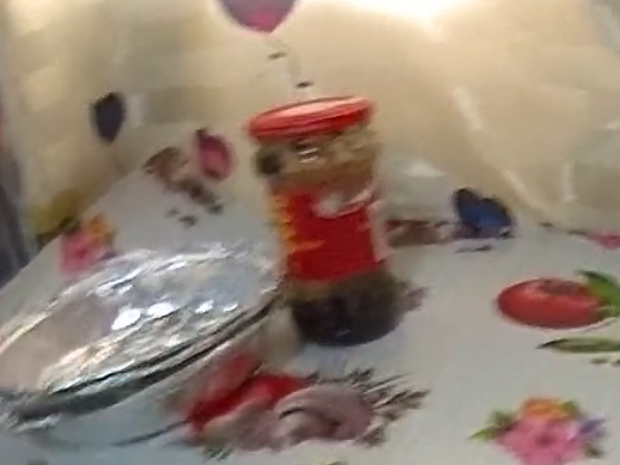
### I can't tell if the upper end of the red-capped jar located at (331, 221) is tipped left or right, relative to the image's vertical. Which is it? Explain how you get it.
Ends: upper (313, 99); lower (349, 344)
Result: left

